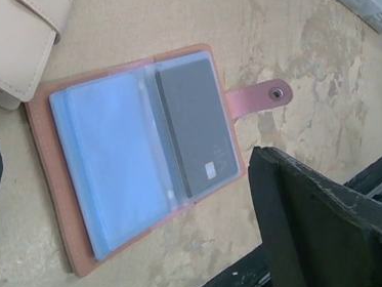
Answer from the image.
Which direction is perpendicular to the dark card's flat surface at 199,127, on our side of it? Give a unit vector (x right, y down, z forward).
(0.69, -0.05, -0.72)
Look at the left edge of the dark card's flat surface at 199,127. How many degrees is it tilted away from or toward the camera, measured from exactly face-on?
Toward the camera by 45 deg
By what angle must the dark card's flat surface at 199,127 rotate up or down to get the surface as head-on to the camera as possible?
Turn it down by 6 deg
